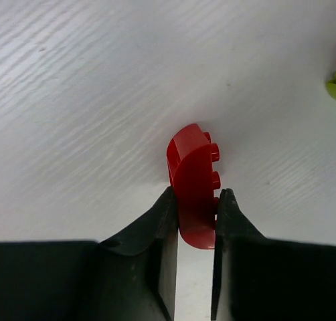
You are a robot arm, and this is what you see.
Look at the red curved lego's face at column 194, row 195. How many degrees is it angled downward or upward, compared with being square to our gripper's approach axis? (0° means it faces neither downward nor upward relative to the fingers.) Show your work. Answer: Normal (right, down, forward): [-0.01, 0.38, -0.93]
Fingers: [0.09, -0.76, 0.64]
Result: Up by 27 degrees
